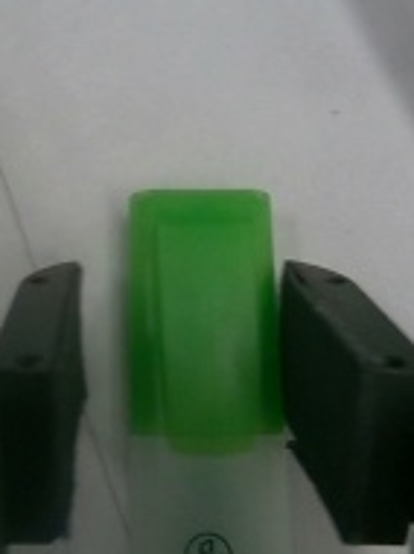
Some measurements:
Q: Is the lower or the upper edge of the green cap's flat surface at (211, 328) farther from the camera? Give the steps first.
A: Normal (right, down, forward): x=0.14, y=-0.23, z=-0.96
Result: The upper edge.
